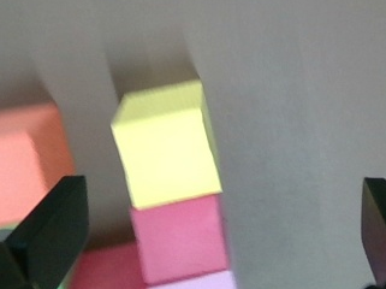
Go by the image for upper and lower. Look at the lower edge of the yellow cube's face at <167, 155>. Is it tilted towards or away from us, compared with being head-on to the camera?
Away
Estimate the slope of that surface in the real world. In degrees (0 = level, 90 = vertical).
2 degrees
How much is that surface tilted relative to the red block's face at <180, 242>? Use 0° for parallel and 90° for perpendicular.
3 degrees
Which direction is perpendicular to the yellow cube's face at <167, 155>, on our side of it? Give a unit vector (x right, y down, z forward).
[-0.04, 0.38, -0.92]
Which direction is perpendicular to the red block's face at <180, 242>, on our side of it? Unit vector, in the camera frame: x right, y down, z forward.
[-0.03, 0.34, -0.94]
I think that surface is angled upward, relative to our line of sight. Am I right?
No
